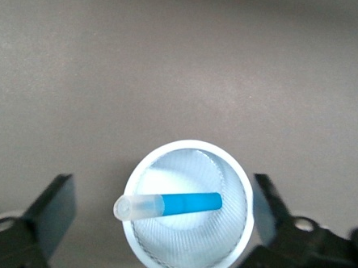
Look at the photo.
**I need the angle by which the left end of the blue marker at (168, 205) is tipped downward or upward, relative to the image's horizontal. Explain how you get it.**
Ends: left (114, 209); right (221, 200)
Result: 5 degrees down.

